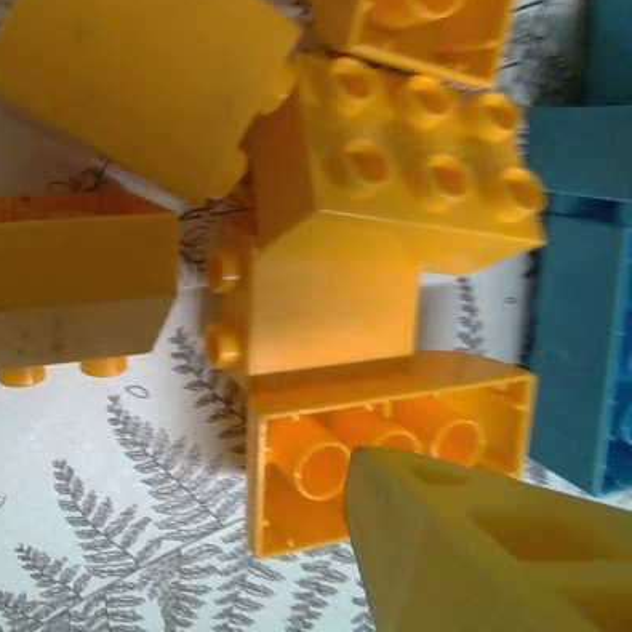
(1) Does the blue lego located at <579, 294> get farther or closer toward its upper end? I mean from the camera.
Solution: Closer.
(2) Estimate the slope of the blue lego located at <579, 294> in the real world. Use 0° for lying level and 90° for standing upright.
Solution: 3 degrees.
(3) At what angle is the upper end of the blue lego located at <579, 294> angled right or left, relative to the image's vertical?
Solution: Right by 1 degree.
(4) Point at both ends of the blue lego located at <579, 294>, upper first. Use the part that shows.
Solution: <582, 104> and <576, 489>
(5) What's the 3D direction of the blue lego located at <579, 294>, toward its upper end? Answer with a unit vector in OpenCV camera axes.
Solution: x=-0.04, y=-0.95, z=-0.30
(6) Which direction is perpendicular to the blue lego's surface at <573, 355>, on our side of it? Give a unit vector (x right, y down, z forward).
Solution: x=-0.84, y=0.14, z=-0.52
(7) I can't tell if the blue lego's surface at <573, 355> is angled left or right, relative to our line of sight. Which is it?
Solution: Left.
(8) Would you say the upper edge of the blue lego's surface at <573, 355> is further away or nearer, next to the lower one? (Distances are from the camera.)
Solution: Nearer.
